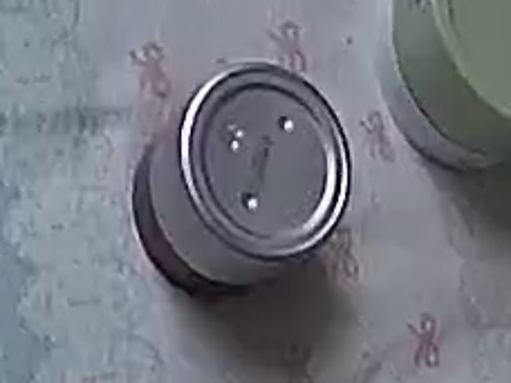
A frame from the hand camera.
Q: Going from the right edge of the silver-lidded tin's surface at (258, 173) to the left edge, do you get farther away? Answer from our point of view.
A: no
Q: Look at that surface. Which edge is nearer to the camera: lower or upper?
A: lower
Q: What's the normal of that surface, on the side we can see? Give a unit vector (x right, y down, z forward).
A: (0.39, -0.29, -0.88)
